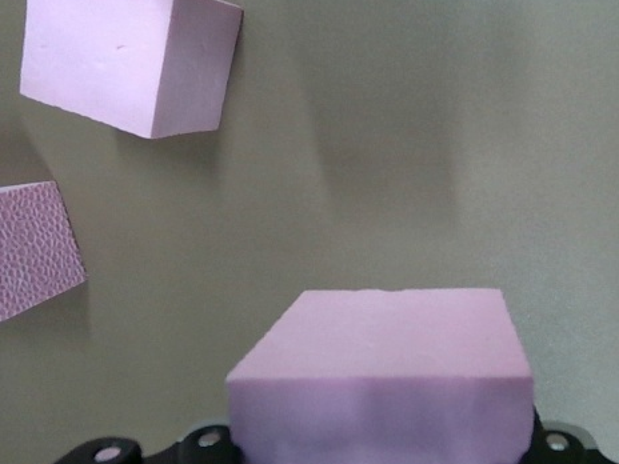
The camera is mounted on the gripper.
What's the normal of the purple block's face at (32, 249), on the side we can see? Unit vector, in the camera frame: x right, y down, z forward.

[0.93, -0.13, -0.35]

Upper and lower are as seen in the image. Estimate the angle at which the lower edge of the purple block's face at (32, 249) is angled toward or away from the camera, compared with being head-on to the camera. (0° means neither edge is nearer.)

toward the camera by 9 deg

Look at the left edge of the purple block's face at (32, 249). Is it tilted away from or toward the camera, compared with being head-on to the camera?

toward the camera

